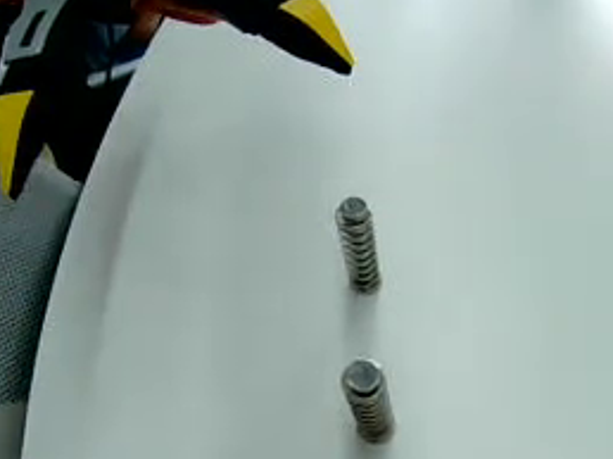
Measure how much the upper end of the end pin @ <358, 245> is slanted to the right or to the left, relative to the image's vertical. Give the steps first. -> Ends: upper <349, 197>; lower <367, 294>
Result: Left by 10 degrees
